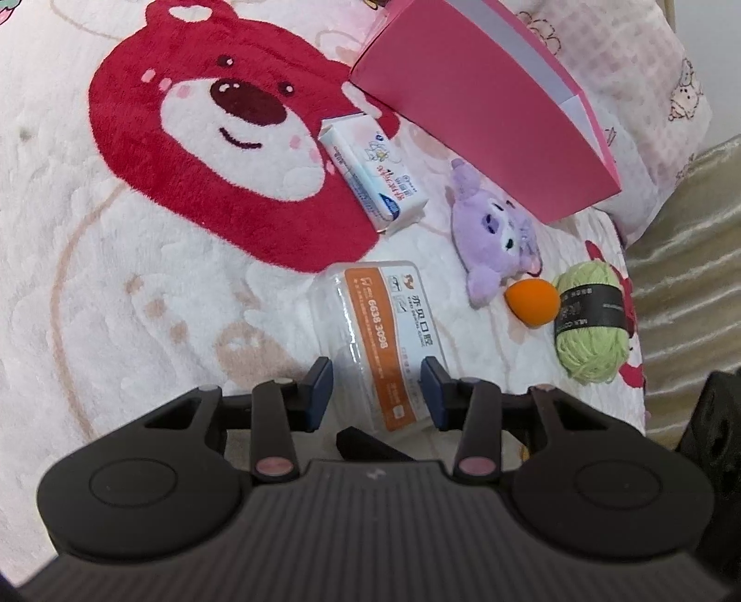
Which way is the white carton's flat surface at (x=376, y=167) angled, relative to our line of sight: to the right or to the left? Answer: right
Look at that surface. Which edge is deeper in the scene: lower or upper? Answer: upper
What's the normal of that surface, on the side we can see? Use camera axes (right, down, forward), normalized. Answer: (0.52, -0.27, -0.81)
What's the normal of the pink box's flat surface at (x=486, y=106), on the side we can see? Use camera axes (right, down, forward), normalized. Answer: (-0.19, 0.92, -0.36)
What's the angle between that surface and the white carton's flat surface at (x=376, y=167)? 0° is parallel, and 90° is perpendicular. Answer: 87°
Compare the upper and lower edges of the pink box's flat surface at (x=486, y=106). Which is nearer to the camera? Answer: upper
